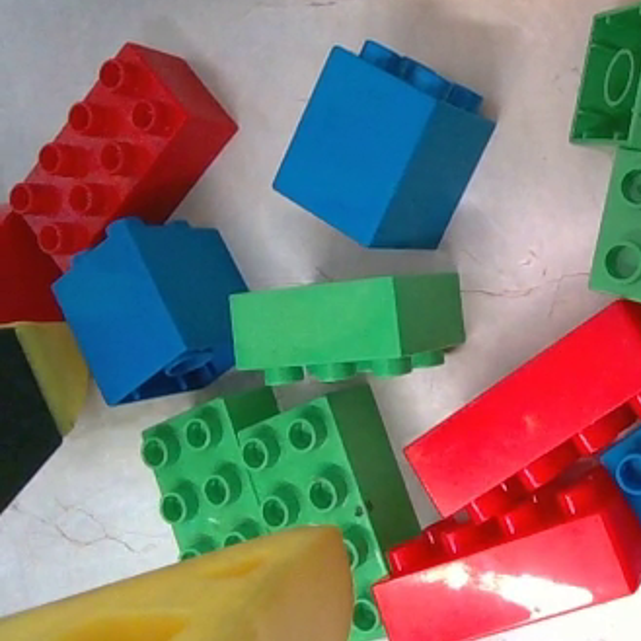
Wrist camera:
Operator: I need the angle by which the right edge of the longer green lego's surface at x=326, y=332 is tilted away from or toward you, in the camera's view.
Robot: Toward me by 37°
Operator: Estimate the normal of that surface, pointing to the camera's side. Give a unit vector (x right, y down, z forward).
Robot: (-0.61, 0.07, -0.79)
